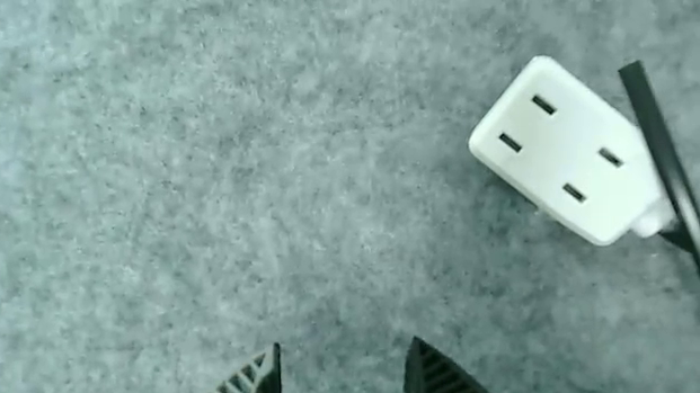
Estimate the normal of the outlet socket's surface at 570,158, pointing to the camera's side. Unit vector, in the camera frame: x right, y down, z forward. (-0.26, 0.21, -0.94)
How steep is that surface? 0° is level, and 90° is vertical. 32°.
